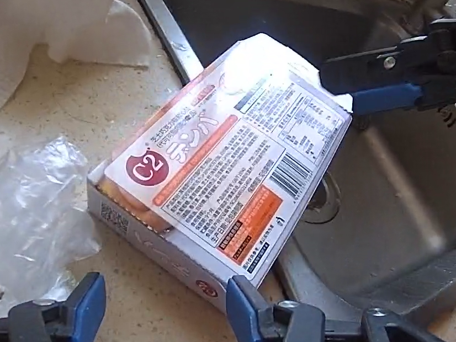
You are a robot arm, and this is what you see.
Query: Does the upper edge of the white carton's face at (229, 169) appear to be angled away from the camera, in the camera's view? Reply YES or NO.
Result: YES
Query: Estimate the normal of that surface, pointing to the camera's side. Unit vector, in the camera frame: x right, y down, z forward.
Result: x=0.29, y=-0.51, z=-0.81
